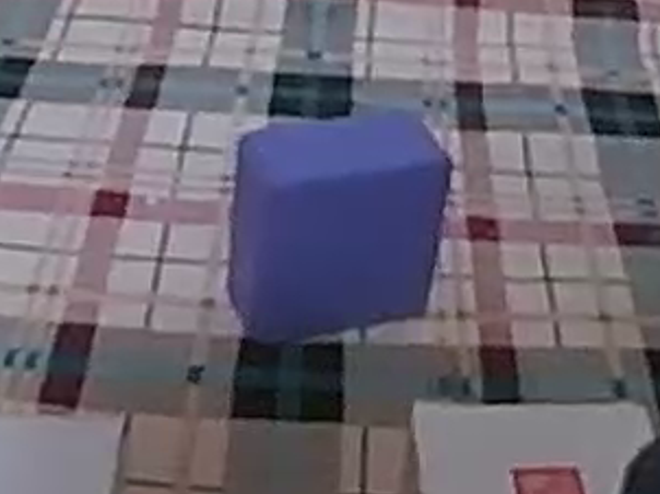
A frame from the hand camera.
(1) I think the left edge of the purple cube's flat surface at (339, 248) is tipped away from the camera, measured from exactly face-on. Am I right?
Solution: Nope
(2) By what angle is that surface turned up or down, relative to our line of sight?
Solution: 35 deg down
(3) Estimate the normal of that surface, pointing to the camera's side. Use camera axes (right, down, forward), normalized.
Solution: (0.32, 0.54, -0.78)
